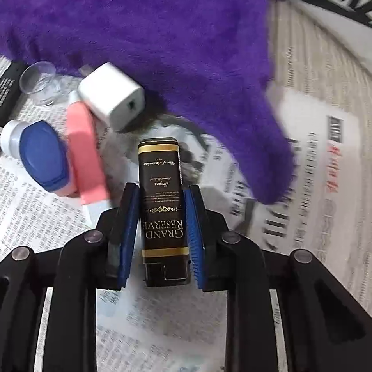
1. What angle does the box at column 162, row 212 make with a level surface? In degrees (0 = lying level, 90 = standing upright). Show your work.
Ends: upper column 159, row 138; lower column 166, row 286
Axis, lower to upper (right, down, forward): (-0.08, -0.98, 0.19)
Up: (0.11, -0.21, -0.97)
Result: 1 deg.
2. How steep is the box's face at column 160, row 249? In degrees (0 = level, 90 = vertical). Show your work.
Normal (right, down, forward): (0.08, -0.10, -0.99)
Up: (0.11, -0.21, -0.97)
Result: 7 deg.
